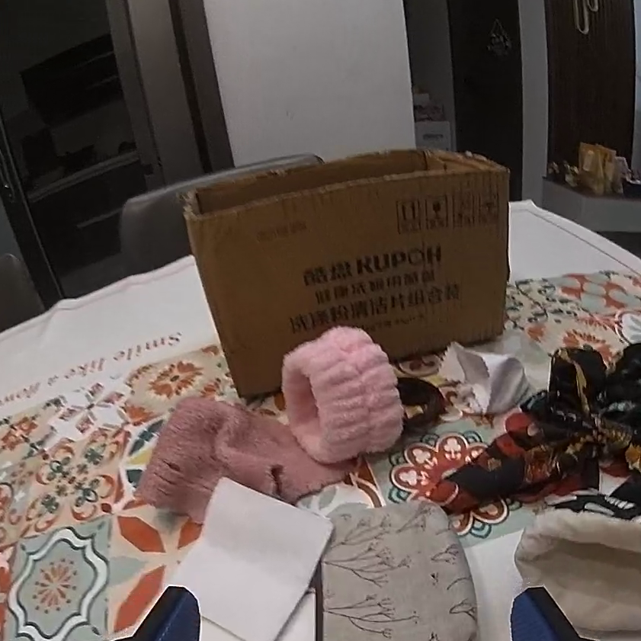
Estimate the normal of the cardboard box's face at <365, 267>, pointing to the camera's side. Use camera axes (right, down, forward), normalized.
x=0.21, y=0.43, z=-0.88
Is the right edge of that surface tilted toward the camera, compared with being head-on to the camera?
No
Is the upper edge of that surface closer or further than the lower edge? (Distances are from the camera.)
Closer
